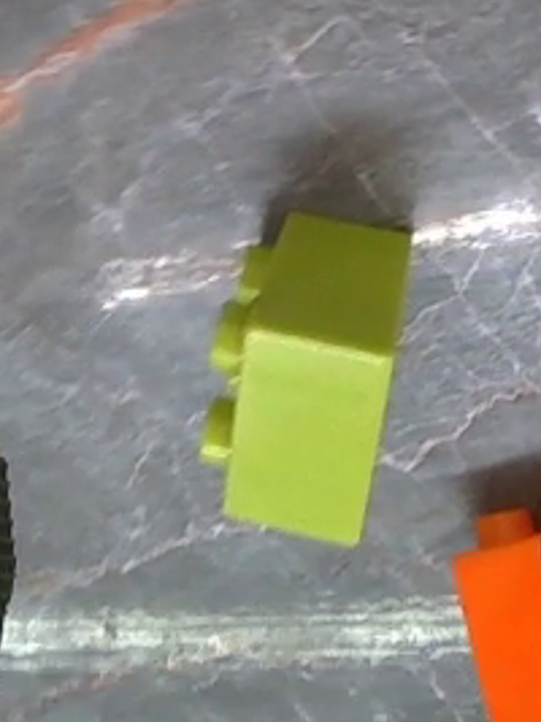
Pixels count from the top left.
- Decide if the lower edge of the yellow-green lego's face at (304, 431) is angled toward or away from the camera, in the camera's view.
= away
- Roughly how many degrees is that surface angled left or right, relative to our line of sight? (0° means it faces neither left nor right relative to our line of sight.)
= left by 12 degrees
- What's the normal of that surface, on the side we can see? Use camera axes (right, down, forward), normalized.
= (-0.19, 0.58, -0.79)
